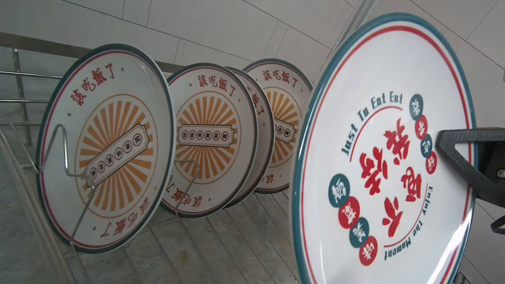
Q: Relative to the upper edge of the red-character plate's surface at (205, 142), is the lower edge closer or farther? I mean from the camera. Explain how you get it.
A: Normal (right, down, forward): [-0.55, -0.19, -0.81]
Result: Closer.
